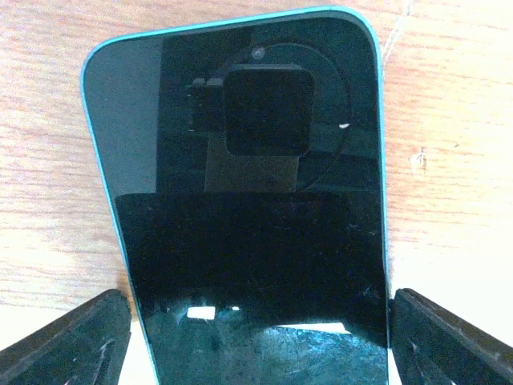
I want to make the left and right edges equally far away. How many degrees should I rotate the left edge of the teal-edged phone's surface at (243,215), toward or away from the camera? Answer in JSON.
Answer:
{"turn": "toward", "degrees": 3}
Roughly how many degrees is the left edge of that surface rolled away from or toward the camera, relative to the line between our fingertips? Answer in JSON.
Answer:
{"direction": "none", "degrees": 0}
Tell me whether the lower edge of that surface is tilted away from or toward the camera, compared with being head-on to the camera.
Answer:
away
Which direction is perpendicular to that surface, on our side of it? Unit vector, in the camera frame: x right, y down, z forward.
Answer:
(-0.01, 0.23, -0.97)
